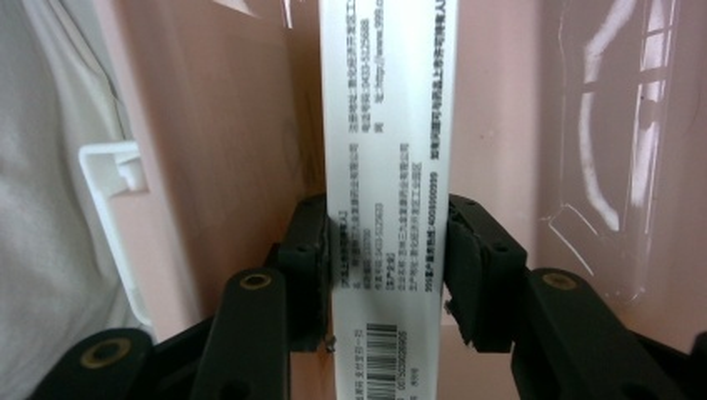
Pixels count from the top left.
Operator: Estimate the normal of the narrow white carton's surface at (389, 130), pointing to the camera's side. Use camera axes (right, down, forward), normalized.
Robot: x=-0.03, y=0.32, z=-0.95
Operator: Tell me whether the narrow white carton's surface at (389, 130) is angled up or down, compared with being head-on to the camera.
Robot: Down
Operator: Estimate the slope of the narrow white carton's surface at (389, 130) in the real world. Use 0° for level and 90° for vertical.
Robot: 7°
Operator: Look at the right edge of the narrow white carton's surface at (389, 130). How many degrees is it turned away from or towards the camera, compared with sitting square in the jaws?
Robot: Towards the camera by 2°
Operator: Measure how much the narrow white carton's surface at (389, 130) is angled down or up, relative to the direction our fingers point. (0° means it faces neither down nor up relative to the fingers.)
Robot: Down by 1°
